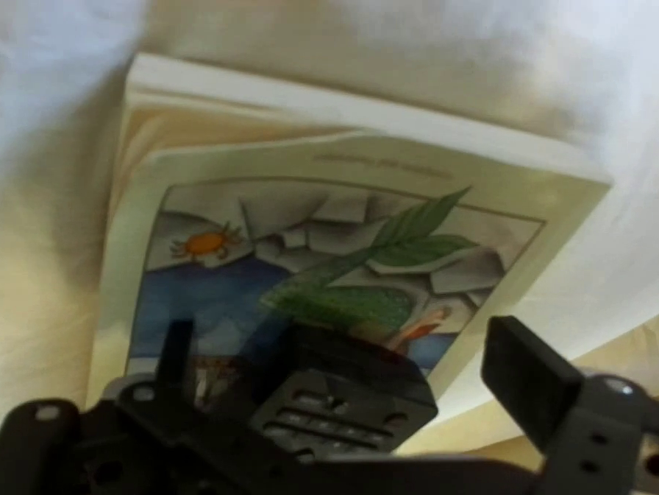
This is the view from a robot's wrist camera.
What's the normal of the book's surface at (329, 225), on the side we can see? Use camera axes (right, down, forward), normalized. [0.30, 0.65, -0.70]
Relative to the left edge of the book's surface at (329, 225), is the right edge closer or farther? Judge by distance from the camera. Farther.
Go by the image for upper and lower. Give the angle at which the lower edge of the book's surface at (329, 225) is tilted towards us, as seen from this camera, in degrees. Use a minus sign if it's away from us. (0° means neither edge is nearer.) -40
